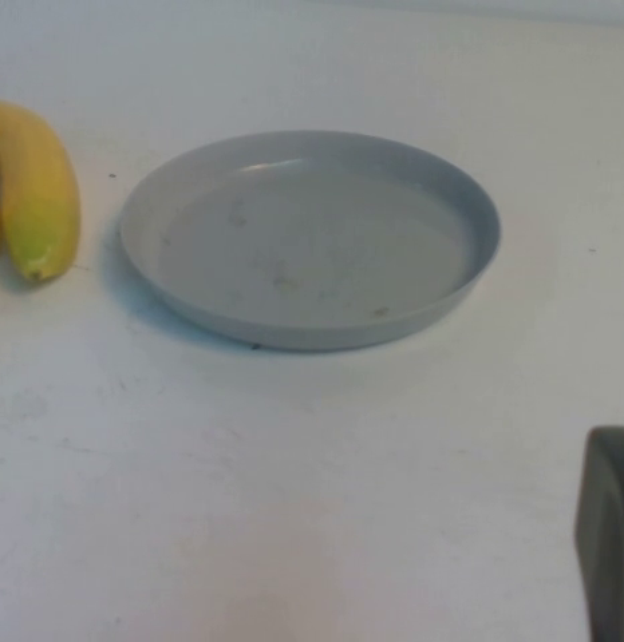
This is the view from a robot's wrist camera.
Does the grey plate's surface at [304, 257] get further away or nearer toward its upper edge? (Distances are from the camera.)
further away
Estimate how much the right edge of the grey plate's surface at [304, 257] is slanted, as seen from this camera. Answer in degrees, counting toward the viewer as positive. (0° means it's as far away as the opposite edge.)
-1
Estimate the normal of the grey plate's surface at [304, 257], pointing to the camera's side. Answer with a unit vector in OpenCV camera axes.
x=0.01, y=-0.77, z=-0.64
